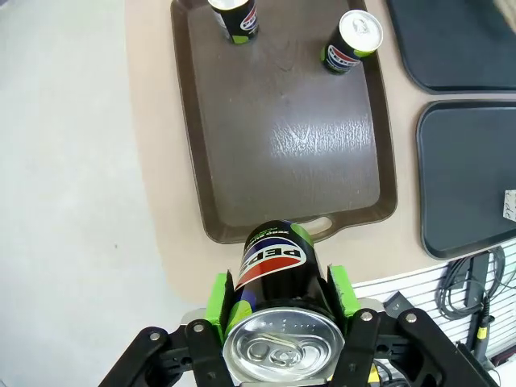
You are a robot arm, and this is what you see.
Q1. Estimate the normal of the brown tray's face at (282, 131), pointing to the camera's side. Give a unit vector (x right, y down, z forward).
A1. (-0.05, 0.18, -0.98)

